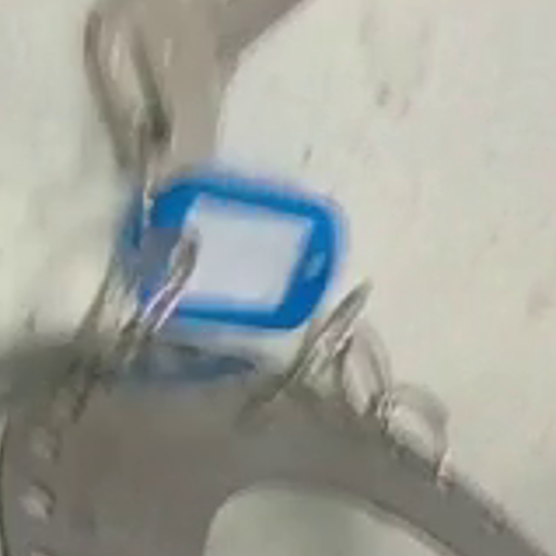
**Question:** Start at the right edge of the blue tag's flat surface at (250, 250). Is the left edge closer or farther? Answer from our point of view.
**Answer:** closer

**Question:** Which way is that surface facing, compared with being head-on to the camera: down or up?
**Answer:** down

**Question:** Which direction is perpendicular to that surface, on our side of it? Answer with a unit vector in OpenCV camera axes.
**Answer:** x=0.81, y=0.20, z=-0.55

